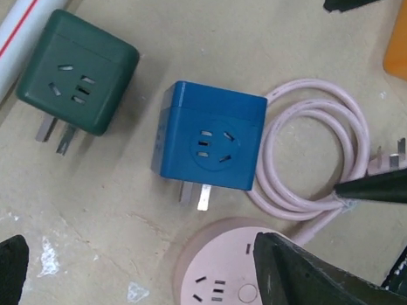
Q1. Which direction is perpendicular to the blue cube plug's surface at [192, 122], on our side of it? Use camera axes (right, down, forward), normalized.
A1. [0.23, 0.02, -0.97]

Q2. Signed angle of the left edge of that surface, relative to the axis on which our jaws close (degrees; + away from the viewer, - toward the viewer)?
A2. -7

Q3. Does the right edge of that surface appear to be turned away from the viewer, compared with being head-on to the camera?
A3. Yes.

